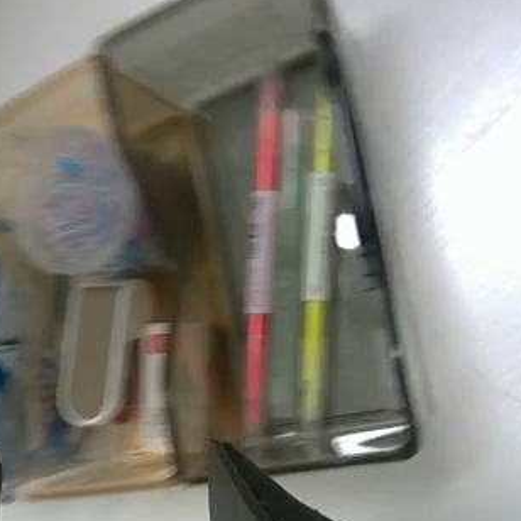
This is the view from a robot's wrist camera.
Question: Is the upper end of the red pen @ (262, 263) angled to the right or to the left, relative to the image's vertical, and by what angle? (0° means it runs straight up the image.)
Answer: to the right by 3 degrees

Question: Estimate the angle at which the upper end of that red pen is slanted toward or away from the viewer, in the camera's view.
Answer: away from the viewer by 6 degrees

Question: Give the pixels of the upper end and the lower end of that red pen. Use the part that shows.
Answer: (271, 76) and (252, 435)

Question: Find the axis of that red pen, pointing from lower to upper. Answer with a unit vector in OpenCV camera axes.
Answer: x=0.04, y=-0.99, z=0.10

